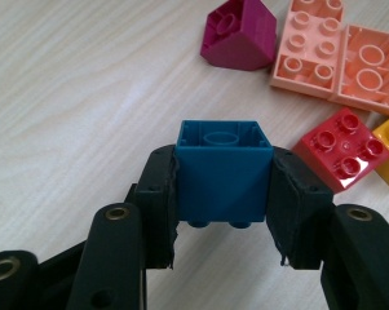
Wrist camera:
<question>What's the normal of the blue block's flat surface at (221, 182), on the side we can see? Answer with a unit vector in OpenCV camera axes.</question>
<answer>[-0.02, 0.25, -0.97]</answer>
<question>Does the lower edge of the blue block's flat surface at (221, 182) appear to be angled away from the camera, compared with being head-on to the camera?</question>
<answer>Yes.</answer>
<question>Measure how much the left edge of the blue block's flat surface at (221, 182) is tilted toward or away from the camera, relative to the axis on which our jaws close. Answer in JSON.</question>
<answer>{"direction": "away", "degrees": 1}</answer>
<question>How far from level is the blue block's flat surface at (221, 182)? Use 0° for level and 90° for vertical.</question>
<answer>34 deg.</answer>
